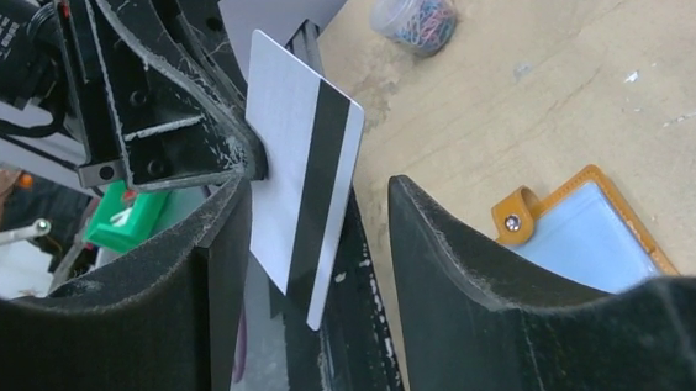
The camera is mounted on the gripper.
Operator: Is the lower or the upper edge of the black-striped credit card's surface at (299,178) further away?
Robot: The lower edge
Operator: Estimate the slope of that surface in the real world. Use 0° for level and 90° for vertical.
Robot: 40 degrees
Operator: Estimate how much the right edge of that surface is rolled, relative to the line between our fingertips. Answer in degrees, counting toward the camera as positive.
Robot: 52
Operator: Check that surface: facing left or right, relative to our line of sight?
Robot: Left
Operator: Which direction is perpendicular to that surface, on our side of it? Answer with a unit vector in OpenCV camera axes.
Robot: [-0.76, 0.30, -0.57]
